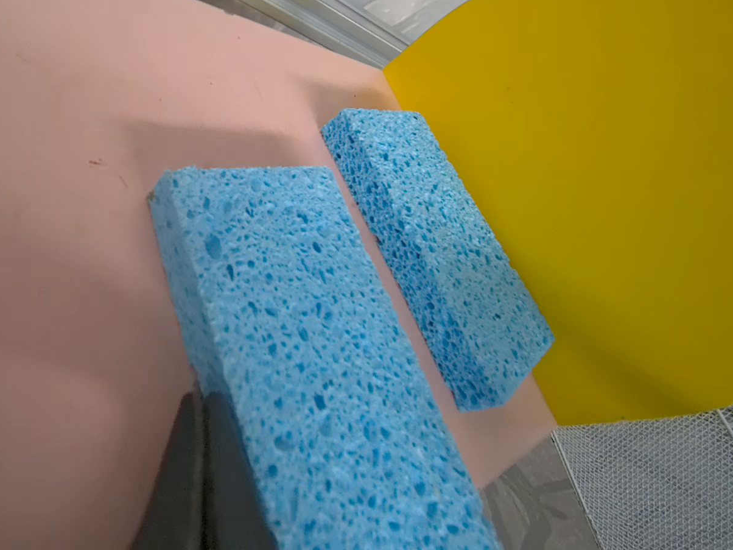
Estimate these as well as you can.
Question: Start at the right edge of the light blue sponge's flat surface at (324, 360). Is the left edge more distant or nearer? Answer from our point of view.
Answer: Nearer

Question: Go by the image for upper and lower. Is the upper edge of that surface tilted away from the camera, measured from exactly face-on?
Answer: Yes

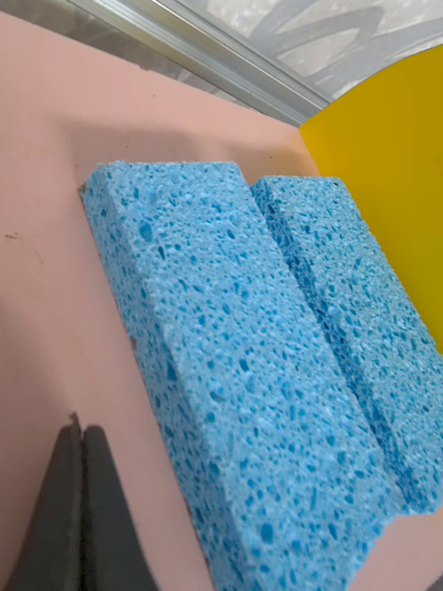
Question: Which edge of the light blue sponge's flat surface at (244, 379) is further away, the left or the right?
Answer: Right

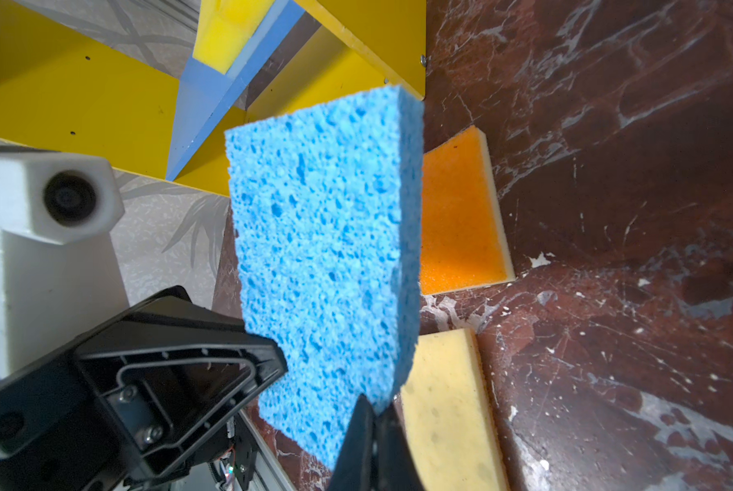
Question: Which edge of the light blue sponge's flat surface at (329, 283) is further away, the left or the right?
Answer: Left

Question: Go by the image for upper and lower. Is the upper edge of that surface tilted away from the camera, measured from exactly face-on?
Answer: No

